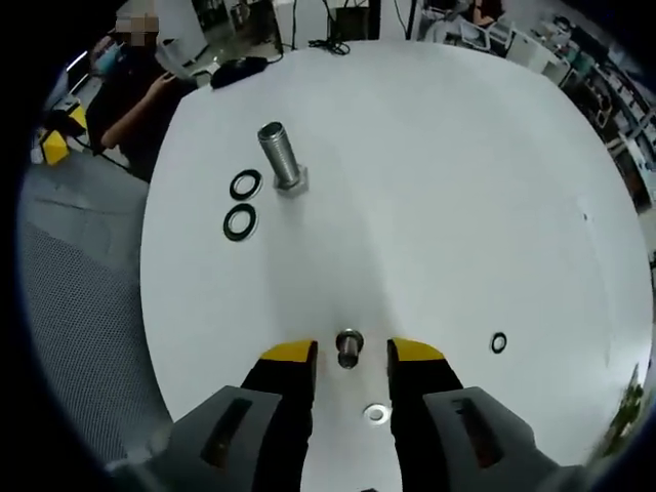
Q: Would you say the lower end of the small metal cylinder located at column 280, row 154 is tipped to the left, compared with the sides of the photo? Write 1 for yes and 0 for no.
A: 0
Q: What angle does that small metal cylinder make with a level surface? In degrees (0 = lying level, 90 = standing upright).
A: 88 degrees.
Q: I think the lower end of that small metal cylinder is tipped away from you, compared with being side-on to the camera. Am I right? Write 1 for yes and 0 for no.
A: 1
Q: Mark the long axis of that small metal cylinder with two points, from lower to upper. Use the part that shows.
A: column 294, row 185 and column 267, row 124
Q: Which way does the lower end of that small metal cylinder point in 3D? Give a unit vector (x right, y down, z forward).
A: x=0.14, y=0.32, z=0.94
